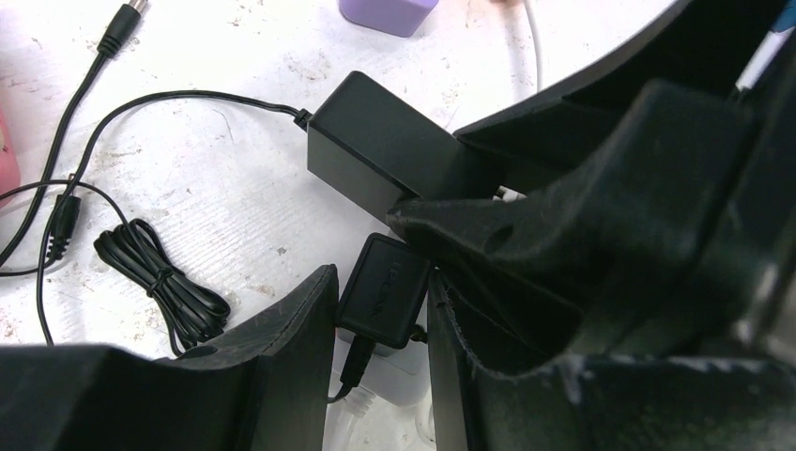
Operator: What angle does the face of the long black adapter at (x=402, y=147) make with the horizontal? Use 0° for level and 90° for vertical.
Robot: 12 deg
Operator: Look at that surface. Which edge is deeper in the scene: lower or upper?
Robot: Upper
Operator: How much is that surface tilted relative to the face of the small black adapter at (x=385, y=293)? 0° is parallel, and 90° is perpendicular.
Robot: 2 deg
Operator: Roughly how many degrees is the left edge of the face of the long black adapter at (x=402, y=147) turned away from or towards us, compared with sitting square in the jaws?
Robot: 10 deg towards
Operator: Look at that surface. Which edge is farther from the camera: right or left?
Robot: Right
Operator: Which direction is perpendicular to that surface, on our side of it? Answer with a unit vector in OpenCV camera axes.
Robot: (0.17, -0.27, -0.95)
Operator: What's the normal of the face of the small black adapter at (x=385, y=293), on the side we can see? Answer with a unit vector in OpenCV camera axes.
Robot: (0.16, -0.31, -0.94)
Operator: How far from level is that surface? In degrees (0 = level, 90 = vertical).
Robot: 14 deg
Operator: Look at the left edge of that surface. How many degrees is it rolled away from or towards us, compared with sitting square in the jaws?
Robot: 9 deg towards
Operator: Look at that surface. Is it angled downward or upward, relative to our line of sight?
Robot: Up
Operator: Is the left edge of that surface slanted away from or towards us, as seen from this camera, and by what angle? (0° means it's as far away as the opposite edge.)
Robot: 8 deg towards
